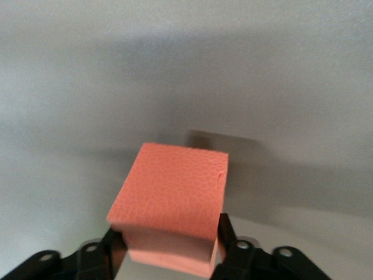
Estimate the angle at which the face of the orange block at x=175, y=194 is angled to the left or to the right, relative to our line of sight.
left by 6 degrees
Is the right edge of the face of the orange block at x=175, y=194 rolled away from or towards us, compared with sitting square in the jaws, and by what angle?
towards by 3 degrees
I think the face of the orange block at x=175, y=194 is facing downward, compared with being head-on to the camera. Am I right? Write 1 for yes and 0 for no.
0
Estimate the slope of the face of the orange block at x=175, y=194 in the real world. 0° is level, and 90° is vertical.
65 degrees
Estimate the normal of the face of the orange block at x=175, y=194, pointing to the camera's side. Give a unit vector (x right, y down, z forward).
(-0.05, -0.64, -0.76)
